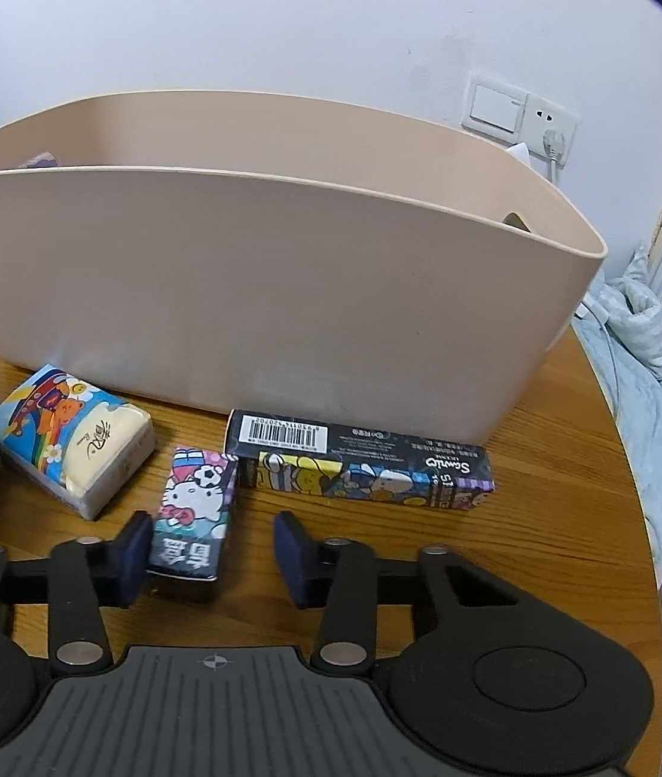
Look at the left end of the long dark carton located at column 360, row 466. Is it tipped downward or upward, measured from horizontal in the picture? upward
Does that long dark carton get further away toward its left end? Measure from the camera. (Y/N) N
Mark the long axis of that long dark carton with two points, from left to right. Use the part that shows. column 223, row 442 and column 495, row 487
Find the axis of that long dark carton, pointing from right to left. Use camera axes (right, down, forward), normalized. x=-0.98, y=-0.17, z=-0.12
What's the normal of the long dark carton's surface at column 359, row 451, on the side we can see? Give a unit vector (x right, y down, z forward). x=0.19, y=-0.67, z=-0.72
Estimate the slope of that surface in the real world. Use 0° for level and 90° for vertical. 4 deg
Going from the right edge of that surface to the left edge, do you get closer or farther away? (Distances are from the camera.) closer
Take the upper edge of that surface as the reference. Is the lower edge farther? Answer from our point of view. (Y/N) N
